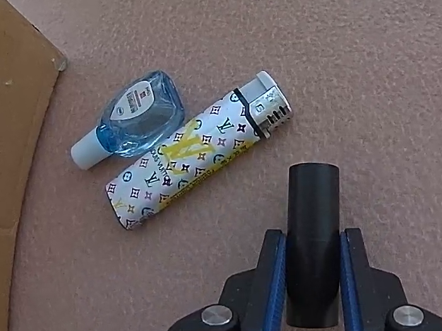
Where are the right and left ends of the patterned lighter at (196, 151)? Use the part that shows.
(281, 90) and (114, 214)
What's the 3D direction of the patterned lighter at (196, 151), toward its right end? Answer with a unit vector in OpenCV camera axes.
x=0.80, y=-0.58, z=-0.11
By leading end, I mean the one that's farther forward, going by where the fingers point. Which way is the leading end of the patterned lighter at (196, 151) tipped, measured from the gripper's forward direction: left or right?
right
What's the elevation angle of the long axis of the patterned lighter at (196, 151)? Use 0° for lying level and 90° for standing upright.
0 deg
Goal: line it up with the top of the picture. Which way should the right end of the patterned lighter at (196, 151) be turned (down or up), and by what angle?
turn it down by 37 deg
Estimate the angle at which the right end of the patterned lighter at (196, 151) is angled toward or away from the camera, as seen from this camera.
toward the camera by 9 deg
